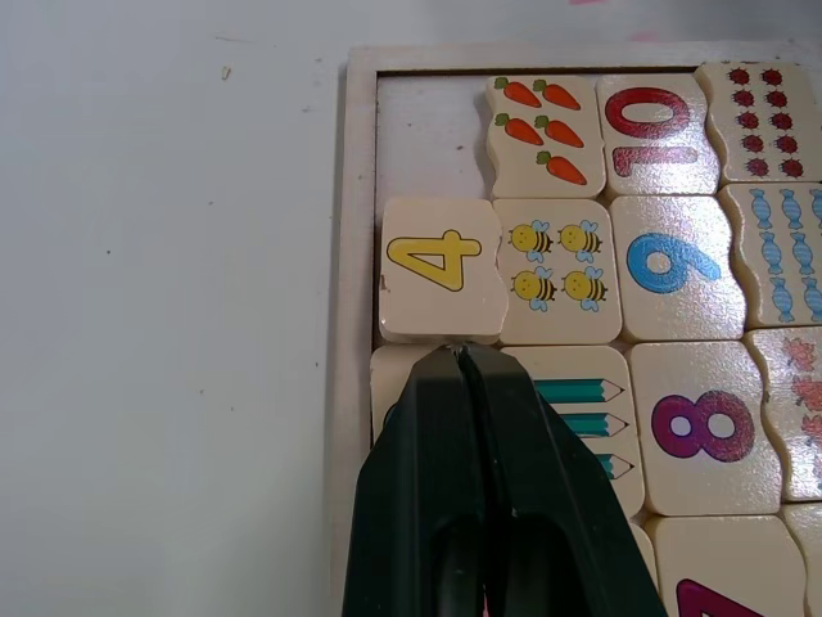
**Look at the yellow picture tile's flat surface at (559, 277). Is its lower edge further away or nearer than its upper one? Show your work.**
Normal (right, down, forward): (-0.03, -0.31, -0.95)
Result: Nearer.

